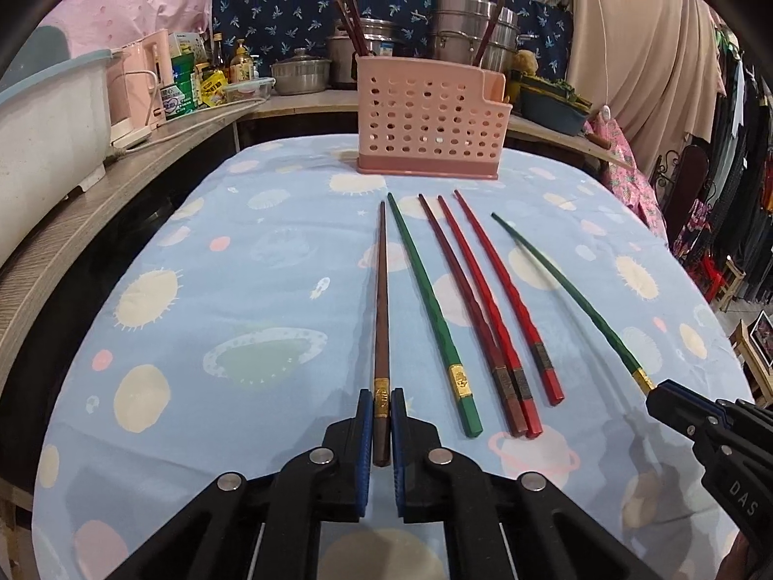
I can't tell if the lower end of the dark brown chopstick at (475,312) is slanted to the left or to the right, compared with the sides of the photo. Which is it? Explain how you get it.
Ends: lower (520,434); upper (419,194)
Result: right

